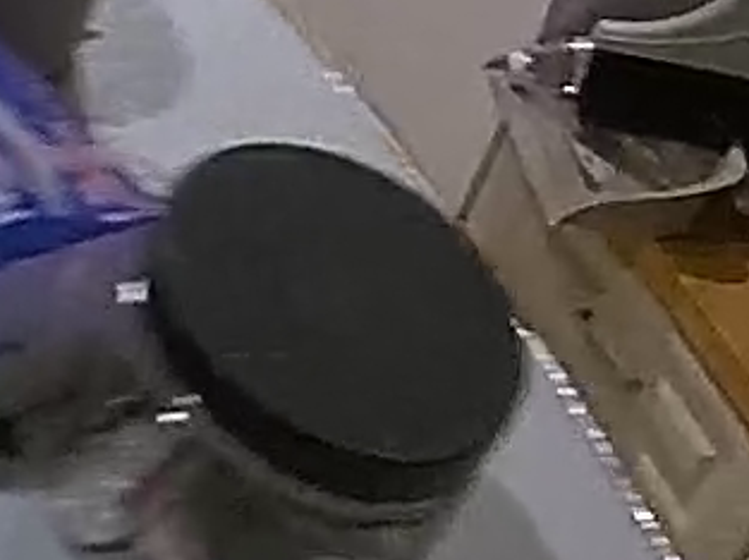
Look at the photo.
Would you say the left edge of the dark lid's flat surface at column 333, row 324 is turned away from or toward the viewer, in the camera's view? toward
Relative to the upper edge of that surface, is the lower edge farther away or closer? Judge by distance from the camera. closer
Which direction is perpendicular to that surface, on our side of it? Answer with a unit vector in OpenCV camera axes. (0.40, -0.70, -0.59)
